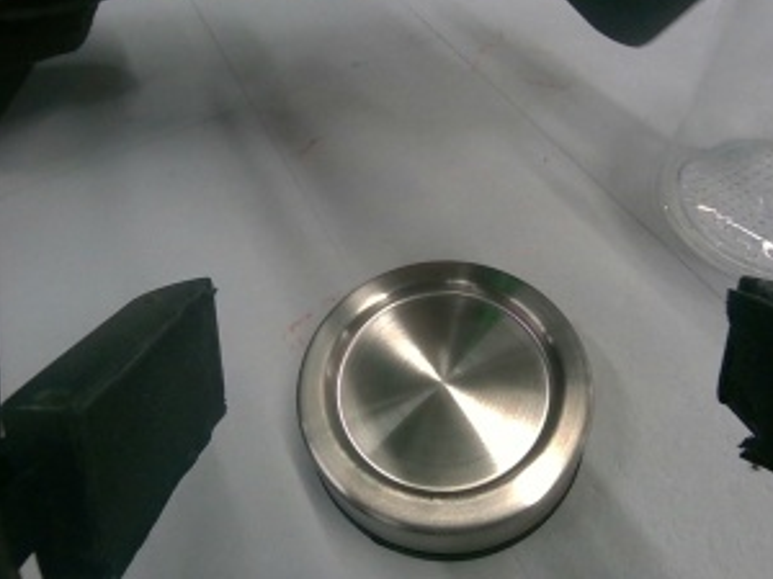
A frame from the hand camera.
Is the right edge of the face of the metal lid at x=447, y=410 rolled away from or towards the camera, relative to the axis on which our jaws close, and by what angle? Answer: towards the camera by 6°
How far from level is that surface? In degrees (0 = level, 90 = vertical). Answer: 2°
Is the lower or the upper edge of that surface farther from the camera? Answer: the upper edge
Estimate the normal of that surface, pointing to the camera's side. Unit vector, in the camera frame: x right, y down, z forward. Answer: (-0.15, -0.55, -0.82)
